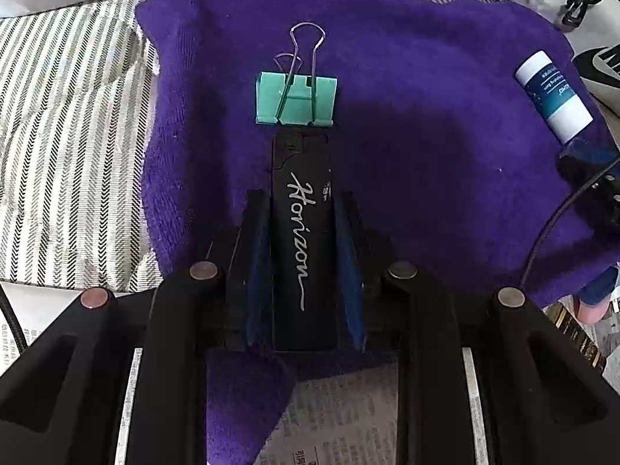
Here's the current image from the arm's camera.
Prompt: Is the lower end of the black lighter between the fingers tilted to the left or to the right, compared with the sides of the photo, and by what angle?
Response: Right by 1°

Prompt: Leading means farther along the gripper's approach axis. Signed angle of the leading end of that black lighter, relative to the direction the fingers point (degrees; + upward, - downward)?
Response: 44

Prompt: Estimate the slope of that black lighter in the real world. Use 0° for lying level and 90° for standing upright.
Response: 4°

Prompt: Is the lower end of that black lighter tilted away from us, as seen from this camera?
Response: No

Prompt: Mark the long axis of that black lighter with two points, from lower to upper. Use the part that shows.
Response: (306,351) and (302,128)

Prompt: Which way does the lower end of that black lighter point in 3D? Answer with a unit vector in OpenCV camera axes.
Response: [0.02, 0.98, -0.19]

